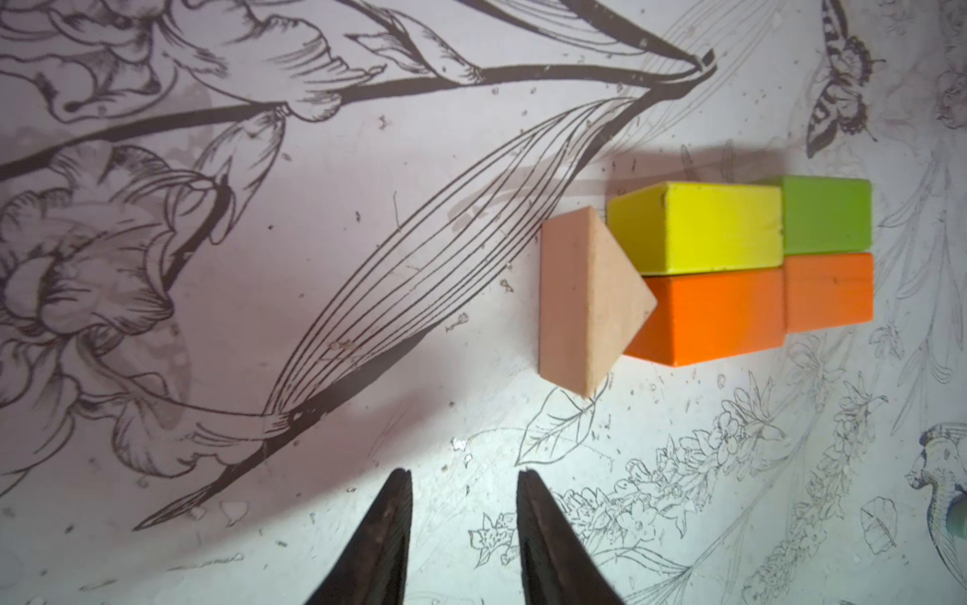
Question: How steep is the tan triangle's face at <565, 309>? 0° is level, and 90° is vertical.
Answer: 86 degrees.

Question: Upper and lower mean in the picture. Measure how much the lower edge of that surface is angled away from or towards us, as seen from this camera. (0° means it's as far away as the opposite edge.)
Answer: 2 degrees away from us.

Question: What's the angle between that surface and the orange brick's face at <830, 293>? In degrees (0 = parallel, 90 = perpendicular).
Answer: 86 degrees.

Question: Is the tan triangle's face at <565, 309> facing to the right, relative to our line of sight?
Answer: No.

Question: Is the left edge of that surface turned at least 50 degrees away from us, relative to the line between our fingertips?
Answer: Yes.

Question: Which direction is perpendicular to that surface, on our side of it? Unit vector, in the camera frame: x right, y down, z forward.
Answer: (-0.91, 0.01, -0.42)

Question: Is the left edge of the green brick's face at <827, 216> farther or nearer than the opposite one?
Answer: Nearer.

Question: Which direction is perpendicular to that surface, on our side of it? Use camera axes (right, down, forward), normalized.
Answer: (0.35, 0.04, -0.93)

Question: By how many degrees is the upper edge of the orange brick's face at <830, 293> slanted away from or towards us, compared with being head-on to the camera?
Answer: 3 degrees towards us.

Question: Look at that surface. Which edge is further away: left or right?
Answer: The right edge.

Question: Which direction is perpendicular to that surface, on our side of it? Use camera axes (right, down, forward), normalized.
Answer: (0.35, 0.04, -0.94)

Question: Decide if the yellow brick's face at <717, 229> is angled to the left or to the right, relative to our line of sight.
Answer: To the right.

